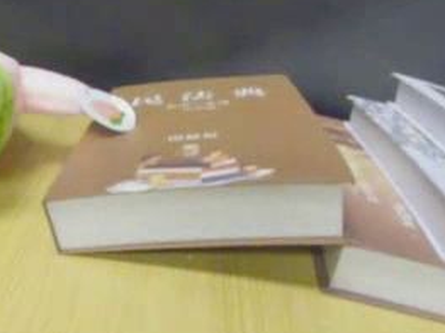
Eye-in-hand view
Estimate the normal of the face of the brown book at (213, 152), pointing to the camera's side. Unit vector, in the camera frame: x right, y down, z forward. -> (-0.09, -0.91, -0.40)
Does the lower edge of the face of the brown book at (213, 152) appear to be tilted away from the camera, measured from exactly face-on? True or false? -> false
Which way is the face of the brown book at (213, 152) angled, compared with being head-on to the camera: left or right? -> left
